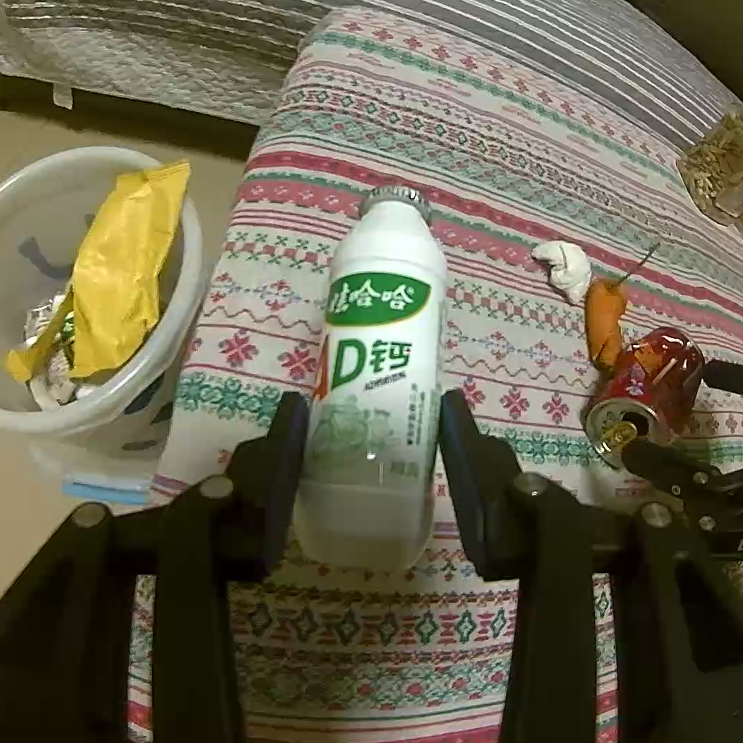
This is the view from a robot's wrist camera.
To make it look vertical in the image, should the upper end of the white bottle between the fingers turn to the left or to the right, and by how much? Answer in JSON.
{"turn": "left", "degrees": 5}

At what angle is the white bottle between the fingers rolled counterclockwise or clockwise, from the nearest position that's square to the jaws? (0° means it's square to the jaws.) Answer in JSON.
{"direction": "CW", "degrees": 7}

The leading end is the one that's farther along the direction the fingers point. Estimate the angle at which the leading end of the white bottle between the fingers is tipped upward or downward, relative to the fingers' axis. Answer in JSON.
{"direction": "up", "degrees": 51}

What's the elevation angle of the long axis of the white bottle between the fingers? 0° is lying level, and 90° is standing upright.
6°

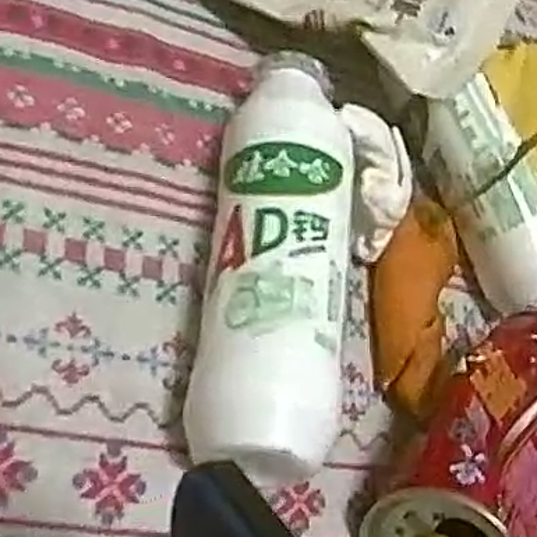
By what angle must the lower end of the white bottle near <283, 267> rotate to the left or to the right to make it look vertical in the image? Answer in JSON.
{"turn": "right", "degrees": 6}

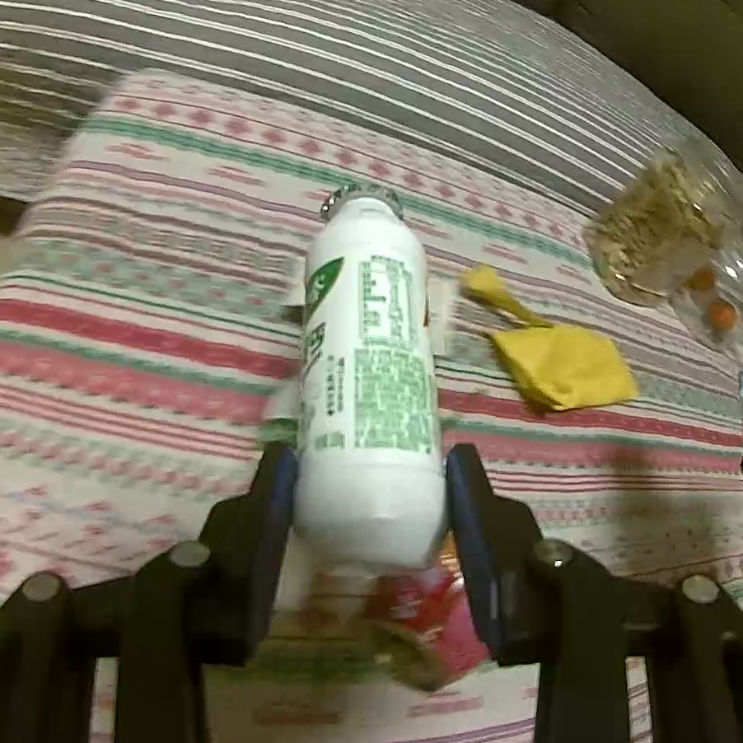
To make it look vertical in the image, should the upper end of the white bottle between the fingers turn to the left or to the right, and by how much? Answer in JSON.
{"turn": "right", "degrees": 1}

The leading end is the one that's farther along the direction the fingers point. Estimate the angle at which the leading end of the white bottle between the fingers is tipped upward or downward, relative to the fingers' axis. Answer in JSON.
{"direction": "up", "degrees": 43}

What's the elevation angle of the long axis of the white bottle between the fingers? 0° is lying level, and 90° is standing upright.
2°

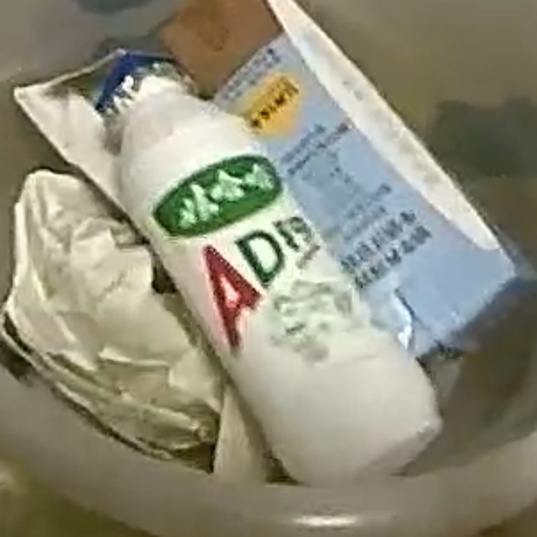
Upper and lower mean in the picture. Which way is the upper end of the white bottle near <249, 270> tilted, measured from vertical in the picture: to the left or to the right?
Left

